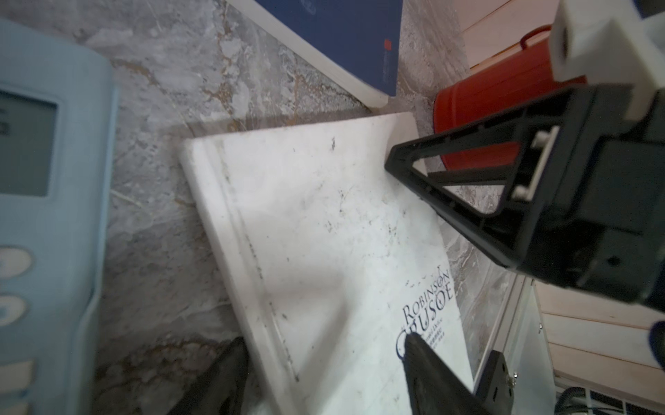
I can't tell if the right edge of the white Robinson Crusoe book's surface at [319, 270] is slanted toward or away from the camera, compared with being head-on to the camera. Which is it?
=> Away
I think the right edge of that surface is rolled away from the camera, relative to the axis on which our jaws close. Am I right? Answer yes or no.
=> Yes
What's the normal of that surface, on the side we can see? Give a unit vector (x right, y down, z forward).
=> x=0.65, y=-0.12, z=-0.75
